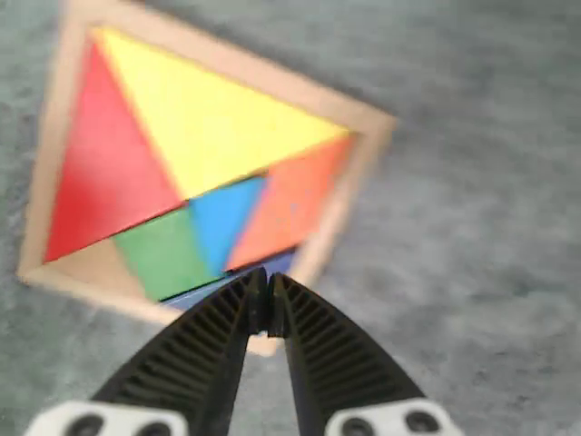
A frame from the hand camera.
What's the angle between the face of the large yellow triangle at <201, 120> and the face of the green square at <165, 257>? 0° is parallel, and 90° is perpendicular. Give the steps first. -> Normal (right, down, forward): [-0.05, 0.39, -0.92]
Other normal: [-0.08, 0.41, -0.91]
Result: 2 deg.
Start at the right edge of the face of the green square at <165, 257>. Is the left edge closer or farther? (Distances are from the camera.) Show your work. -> Normal (right, down, forward): [-0.08, 0.41, -0.91]
Result: Farther.
